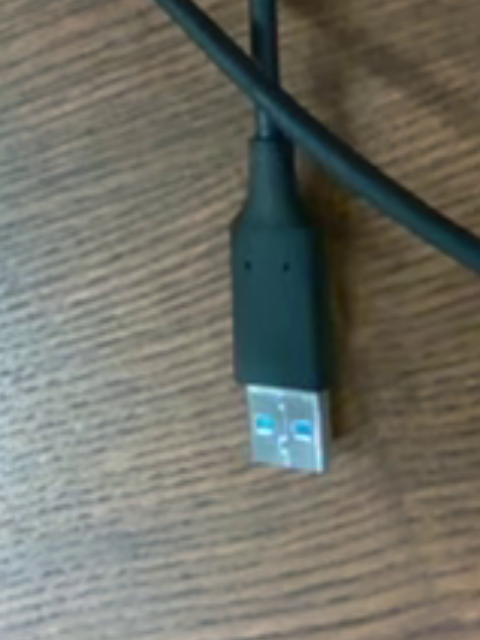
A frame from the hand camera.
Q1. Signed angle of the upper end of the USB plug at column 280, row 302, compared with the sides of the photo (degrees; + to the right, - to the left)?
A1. -4

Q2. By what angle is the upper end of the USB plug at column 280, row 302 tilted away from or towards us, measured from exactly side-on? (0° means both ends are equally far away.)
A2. Towards us by 8°.

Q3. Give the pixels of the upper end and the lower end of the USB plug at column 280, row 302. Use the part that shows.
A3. column 267, row 139 and column 293, row 473

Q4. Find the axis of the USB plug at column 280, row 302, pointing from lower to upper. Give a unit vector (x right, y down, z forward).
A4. x=-0.07, y=-0.99, z=-0.15

